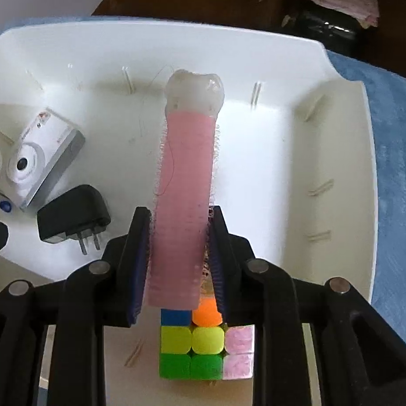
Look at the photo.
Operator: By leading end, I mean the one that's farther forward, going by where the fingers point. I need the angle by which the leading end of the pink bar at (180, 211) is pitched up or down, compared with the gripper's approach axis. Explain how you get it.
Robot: Ends: upper (191, 112); lower (168, 309)
Axis, lower to upper (right, down, forward): (0.10, -0.99, 0.06)
Fingers: (-0.09, -0.46, 0.89)
Result: 60 degrees up
